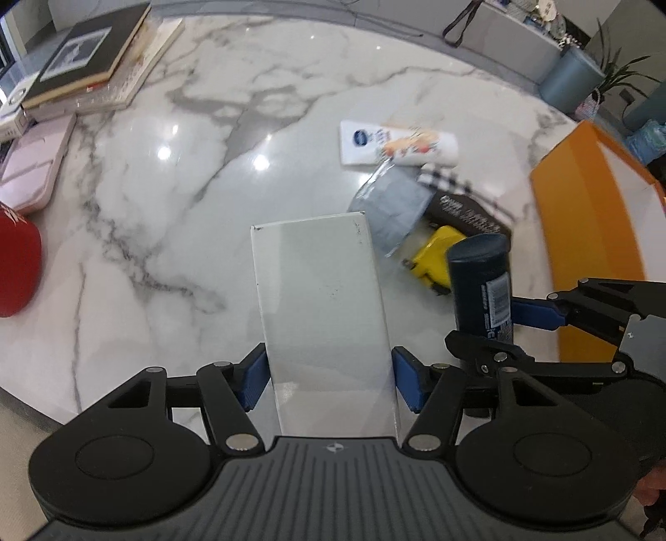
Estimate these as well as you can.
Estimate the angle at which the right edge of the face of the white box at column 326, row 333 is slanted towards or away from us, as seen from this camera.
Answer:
0 deg
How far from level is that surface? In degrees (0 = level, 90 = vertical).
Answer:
14 deg
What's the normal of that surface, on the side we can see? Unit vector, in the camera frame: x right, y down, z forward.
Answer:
[0.03, -0.16, -0.99]
